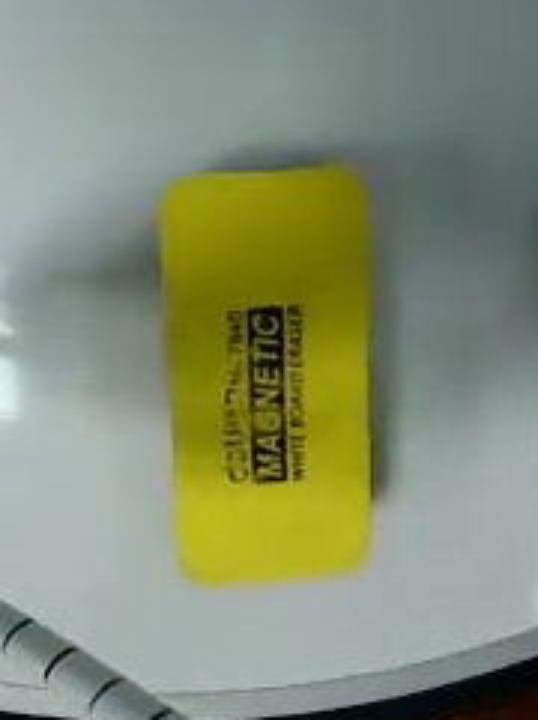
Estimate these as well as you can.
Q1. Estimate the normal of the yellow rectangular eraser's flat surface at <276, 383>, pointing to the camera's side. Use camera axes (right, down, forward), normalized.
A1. x=0.08, y=0.25, z=-0.96

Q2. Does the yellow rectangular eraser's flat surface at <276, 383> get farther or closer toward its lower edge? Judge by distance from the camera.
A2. farther

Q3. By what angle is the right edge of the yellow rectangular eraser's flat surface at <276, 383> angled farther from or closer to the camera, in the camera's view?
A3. farther by 6°

